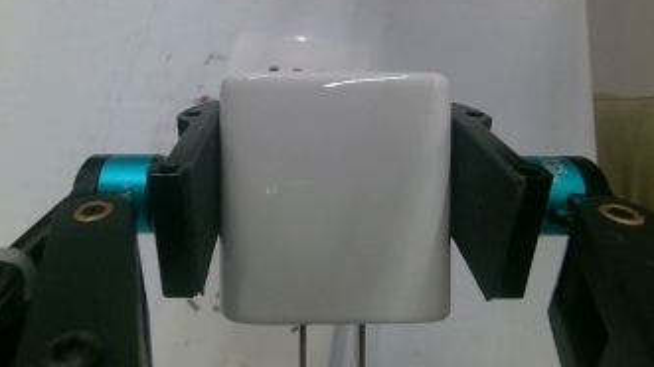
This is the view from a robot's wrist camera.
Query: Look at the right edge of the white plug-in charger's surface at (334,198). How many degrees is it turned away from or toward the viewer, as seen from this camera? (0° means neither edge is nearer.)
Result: Away from the viewer by 5 degrees
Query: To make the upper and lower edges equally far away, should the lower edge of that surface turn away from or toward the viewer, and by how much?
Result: Turn it toward the viewer by 8 degrees
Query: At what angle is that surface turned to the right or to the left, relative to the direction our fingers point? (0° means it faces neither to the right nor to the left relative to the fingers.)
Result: 0 degrees
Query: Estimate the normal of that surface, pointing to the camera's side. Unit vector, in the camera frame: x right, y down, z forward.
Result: [0.08, 0.10, -0.99]
